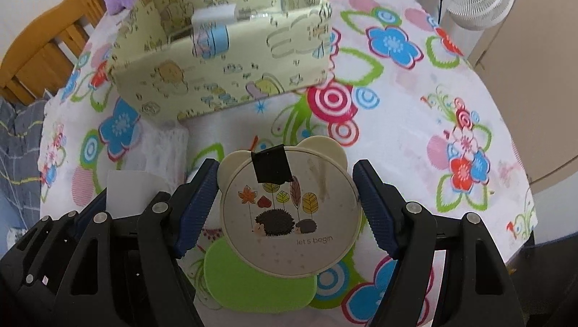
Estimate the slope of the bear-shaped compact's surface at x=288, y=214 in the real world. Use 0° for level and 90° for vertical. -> 15 deg
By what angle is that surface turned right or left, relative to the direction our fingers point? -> 5 deg left
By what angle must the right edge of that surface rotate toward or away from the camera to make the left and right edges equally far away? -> turn it 4 deg away from the camera
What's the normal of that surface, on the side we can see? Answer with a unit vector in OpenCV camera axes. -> (-0.06, -0.03, -1.00)
